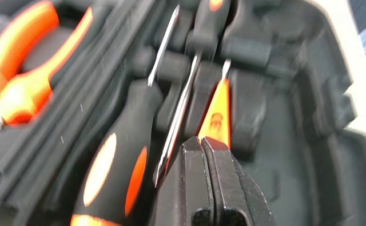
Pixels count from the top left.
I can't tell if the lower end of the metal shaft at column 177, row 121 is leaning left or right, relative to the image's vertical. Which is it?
left

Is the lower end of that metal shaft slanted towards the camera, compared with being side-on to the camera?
yep

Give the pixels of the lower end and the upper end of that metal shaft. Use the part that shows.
column 155, row 187 and column 199, row 53

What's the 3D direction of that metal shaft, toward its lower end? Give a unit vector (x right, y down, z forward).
[-0.24, 0.76, -0.60]

